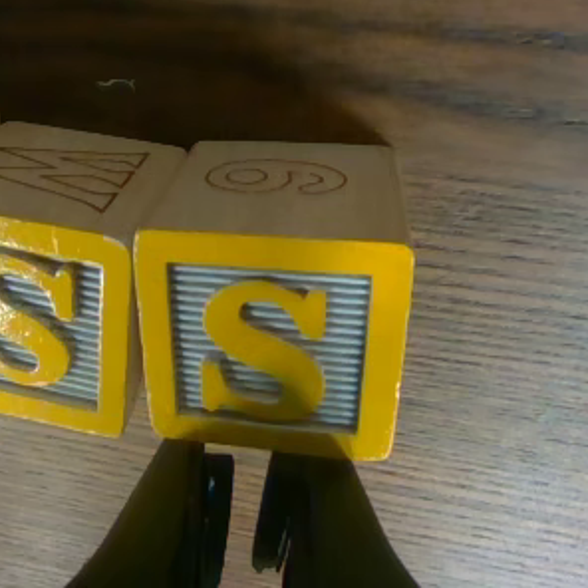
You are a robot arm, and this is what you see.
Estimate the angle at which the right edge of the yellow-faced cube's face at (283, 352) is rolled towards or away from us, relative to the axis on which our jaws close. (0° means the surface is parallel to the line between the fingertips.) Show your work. Normal (right, down, forward): [-0.05, 0.49, -0.87]
Line between the fingertips: [0.99, 0.00, 0.12]
Result: 9 degrees towards
